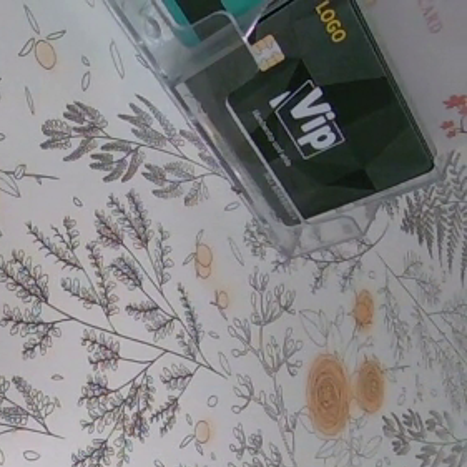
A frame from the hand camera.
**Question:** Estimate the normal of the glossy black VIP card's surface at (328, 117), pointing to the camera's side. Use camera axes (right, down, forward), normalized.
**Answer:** (-0.06, 0.61, -0.79)

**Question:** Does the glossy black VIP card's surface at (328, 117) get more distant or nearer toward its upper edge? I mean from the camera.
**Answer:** Nearer.

